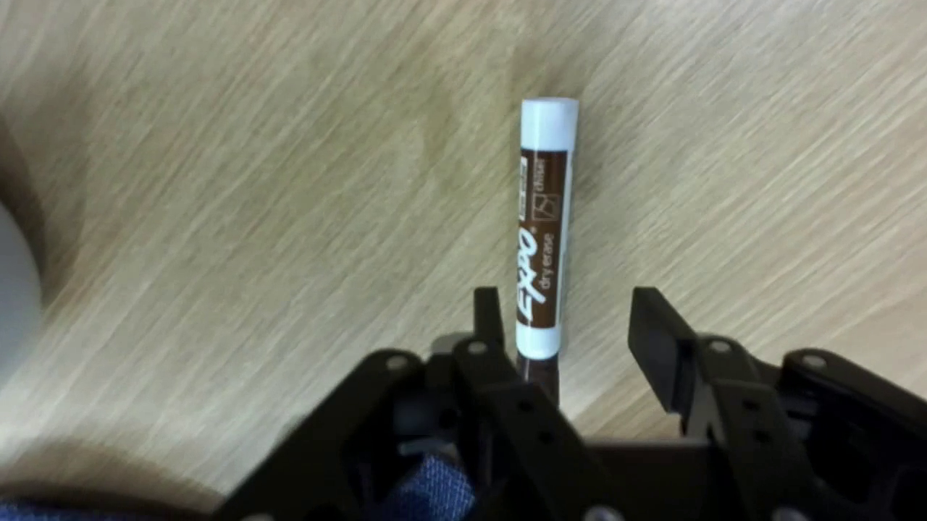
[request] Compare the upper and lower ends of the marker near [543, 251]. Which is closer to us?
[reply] Upper.
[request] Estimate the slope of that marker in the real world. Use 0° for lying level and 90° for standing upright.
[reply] 1°.
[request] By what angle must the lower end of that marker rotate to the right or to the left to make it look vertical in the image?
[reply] Turn it right by 3°.
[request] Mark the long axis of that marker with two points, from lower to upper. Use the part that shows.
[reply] [534, 401] and [551, 98]
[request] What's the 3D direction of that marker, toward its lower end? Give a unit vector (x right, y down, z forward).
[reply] (0.01, 0.92, 0.40)
